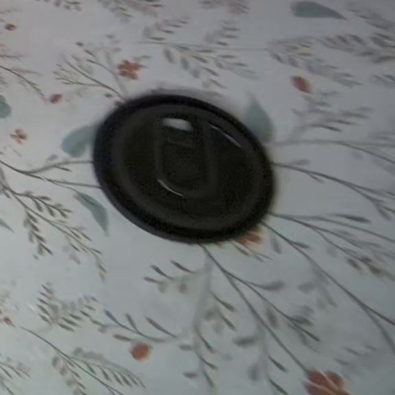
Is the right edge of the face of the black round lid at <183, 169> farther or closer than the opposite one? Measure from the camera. Farther
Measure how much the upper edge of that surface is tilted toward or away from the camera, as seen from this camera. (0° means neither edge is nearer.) Away from the camera by 8 degrees
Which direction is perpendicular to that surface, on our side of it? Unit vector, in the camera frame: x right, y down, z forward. [0.32, -0.09, -0.94]
